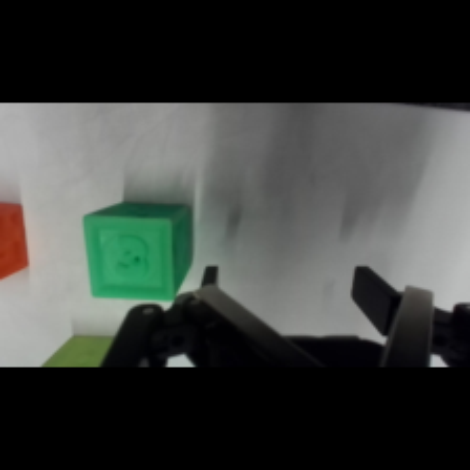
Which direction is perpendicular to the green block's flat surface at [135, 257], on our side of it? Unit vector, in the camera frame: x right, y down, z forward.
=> (-0.03, 0.22, -0.97)
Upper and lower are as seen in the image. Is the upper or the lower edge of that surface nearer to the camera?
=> upper
